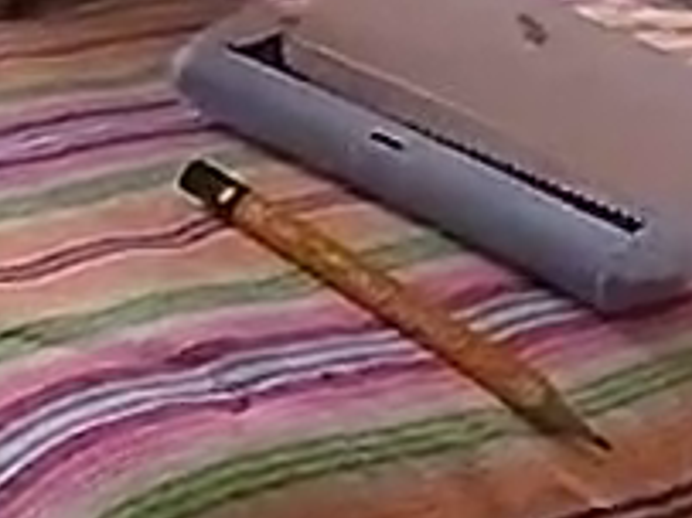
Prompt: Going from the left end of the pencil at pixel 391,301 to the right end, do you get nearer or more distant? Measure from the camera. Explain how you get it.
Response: Ends: right 596,438; left 179,174
Axis, left to right (right, down, forward): (0.69, 0.40, -0.60)
Result: Nearer.

